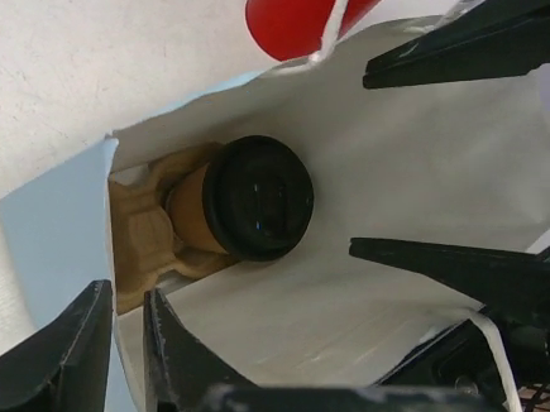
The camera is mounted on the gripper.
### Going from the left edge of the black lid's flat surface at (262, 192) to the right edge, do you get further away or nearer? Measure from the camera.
Further away

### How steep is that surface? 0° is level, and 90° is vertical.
5°

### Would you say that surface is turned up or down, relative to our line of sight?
Up

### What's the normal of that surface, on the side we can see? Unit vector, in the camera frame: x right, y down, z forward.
[0.53, -0.19, -0.83]

